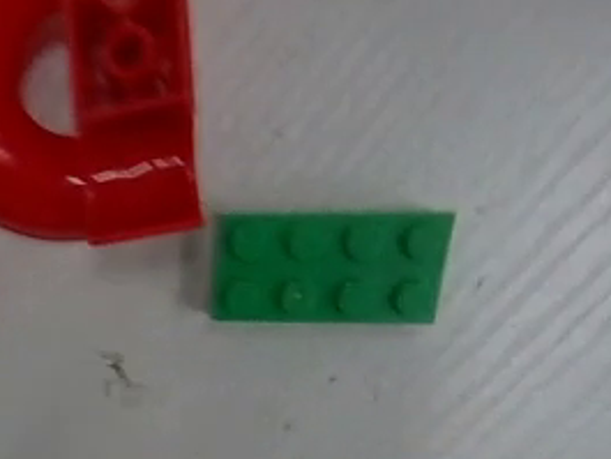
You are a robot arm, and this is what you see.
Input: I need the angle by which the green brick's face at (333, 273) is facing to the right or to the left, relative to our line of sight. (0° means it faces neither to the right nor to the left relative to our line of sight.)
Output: right by 12 degrees
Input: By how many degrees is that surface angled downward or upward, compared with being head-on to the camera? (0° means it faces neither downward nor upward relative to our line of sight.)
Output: down by 2 degrees
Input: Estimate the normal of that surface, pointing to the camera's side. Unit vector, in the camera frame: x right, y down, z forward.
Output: (0.19, -0.01, -0.98)
